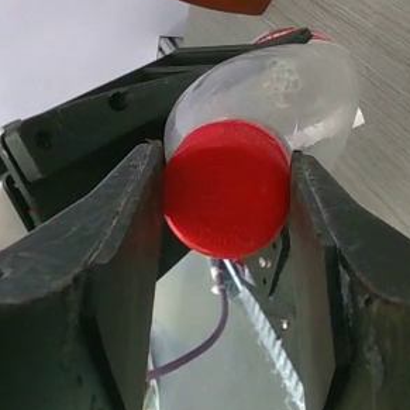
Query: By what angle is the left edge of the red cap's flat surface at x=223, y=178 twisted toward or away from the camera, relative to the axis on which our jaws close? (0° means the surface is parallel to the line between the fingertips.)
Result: Away by 4 degrees
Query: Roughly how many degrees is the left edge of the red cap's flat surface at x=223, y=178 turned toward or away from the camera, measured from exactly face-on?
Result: Away by 5 degrees
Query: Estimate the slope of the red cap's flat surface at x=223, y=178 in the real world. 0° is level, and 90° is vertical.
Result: 62 degrees
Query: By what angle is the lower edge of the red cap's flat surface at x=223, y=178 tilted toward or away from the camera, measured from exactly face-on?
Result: Away by 18 degrees
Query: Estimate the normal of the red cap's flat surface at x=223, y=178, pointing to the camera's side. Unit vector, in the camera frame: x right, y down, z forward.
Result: x=-0.12, y=0.35, z=-0.93
